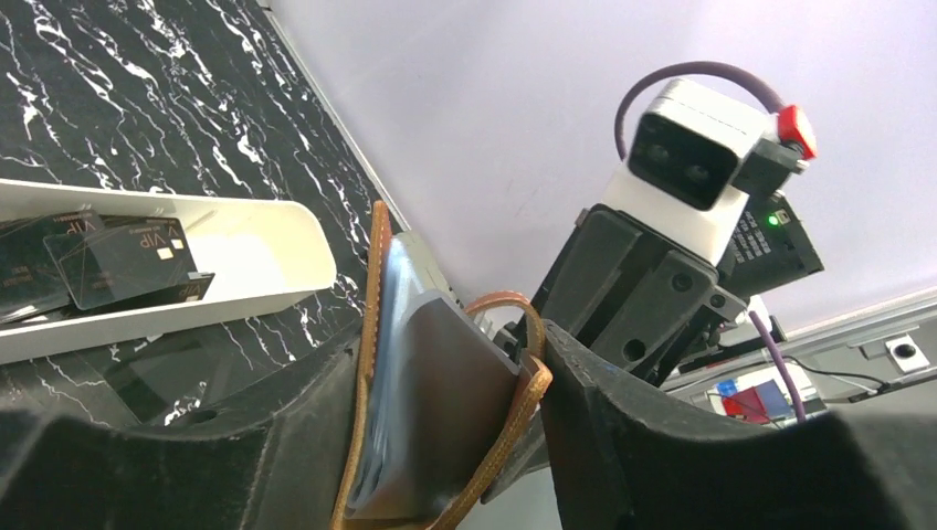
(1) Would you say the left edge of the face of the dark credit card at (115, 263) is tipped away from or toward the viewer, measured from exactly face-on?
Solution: toward the viewer
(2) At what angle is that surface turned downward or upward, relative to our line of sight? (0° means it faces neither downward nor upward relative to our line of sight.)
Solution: upward by 26 degrees
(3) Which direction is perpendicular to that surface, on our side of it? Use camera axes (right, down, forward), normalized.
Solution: x=0.84, y=-0.39, z=-0.38
